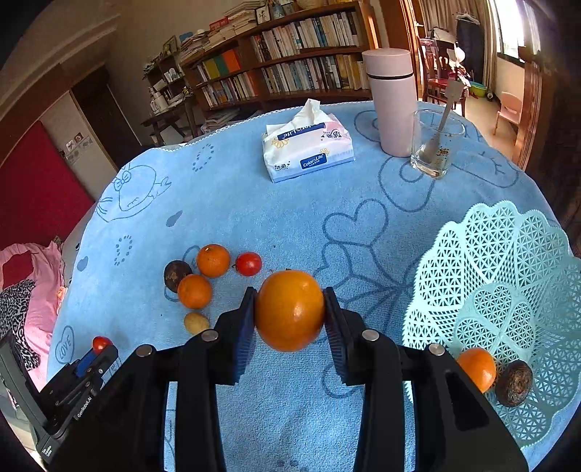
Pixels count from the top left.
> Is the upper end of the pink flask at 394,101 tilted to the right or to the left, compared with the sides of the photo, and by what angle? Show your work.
Ends: upper 387,47; lower 396,157
Result: left by 4 degrees
